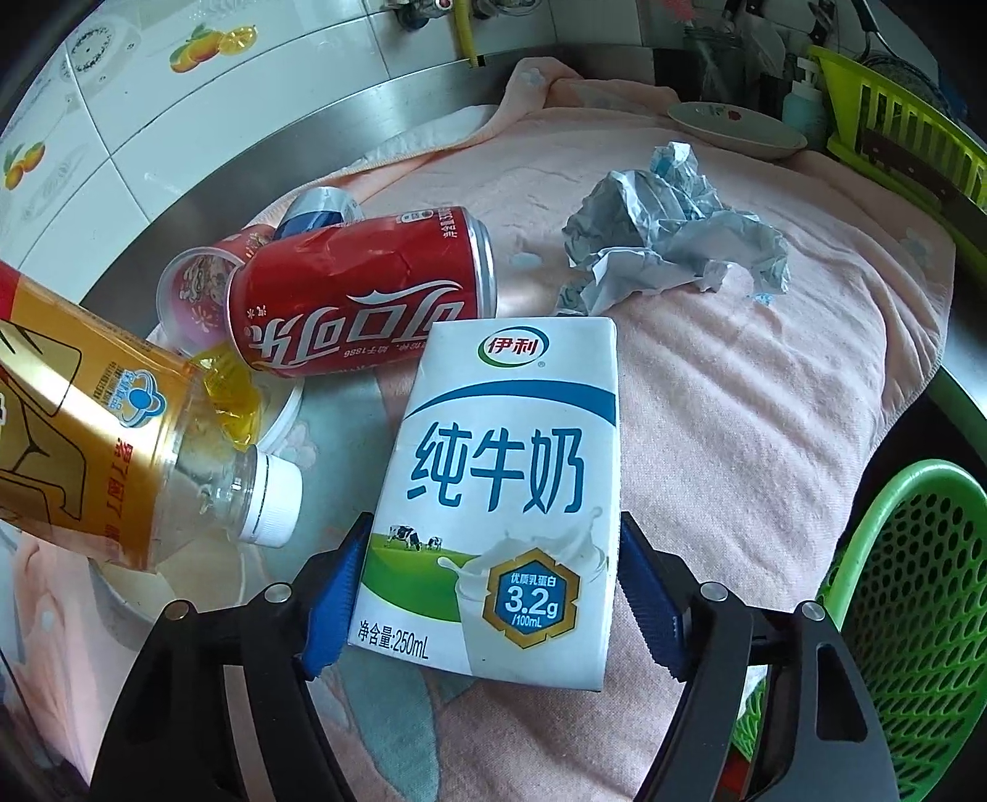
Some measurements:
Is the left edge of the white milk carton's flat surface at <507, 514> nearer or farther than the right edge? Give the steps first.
Normal (right, down, forward): [-0.19, -0.58, -0.80]
Result: farther
